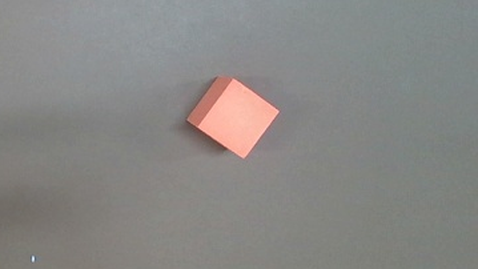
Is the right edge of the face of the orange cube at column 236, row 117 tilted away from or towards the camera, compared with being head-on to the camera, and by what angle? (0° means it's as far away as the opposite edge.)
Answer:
Away by 14°
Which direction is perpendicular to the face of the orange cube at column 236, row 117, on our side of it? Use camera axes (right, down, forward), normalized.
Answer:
[0.24, 0.14, -0.96]
